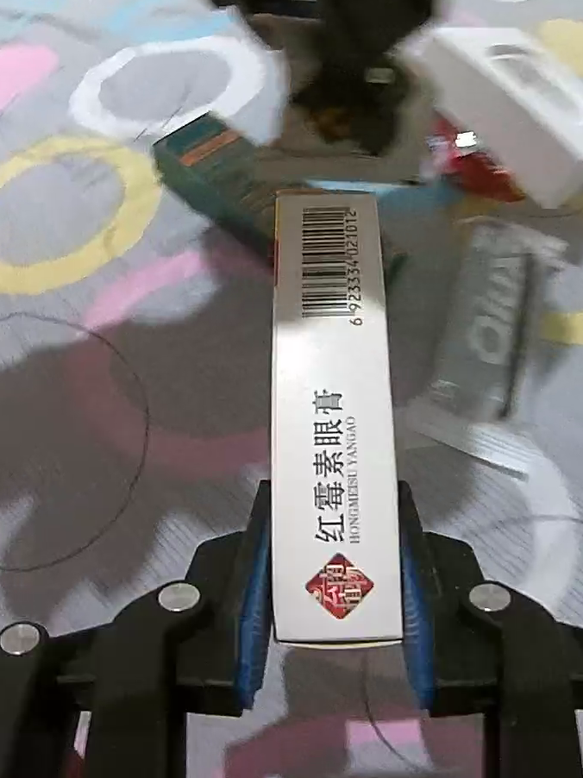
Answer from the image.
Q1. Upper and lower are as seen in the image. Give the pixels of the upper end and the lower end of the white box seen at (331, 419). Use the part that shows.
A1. (328, 192) and (335, 644)

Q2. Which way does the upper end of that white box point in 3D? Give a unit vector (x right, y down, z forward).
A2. (0.02, -0.93, 0.36)

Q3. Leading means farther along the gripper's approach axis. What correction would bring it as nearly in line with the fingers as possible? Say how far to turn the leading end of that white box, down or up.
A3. Turn it 52° down

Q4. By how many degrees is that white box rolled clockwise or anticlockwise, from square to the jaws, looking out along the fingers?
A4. 1° anticlockwise

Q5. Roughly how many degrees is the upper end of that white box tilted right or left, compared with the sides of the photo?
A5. 1° left

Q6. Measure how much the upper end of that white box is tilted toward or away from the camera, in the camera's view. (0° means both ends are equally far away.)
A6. 22° away from the camera

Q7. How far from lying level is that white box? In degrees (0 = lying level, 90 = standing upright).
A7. 0°

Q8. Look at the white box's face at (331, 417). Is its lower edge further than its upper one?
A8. No

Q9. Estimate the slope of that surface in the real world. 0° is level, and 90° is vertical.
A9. 5°

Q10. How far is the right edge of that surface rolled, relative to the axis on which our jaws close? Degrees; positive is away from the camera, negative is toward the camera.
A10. 0

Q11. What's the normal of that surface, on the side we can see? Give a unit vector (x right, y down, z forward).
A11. (-0.08, -0.35, -0.93)

